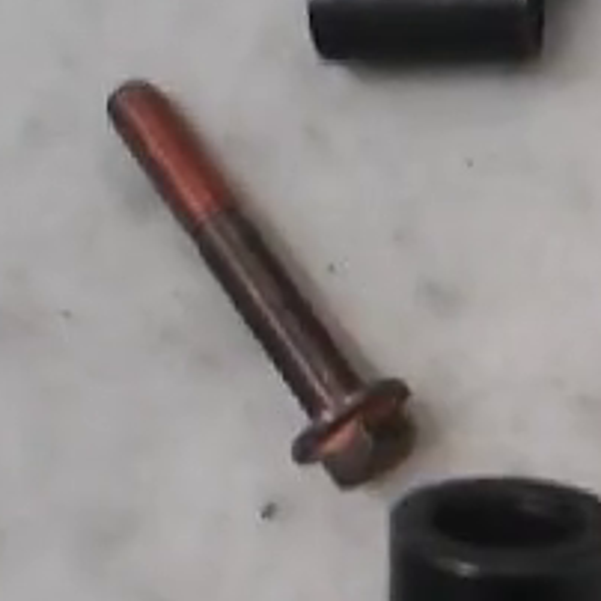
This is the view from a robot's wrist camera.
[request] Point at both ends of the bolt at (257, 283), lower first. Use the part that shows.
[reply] (384, 472) and (123, 85)
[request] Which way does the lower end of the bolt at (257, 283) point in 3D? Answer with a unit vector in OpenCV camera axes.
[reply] (0.53, 0.79, -0.29)
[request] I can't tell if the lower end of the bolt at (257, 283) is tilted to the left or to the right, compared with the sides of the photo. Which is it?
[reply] to the right
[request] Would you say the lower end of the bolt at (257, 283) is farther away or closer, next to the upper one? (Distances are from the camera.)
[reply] closer
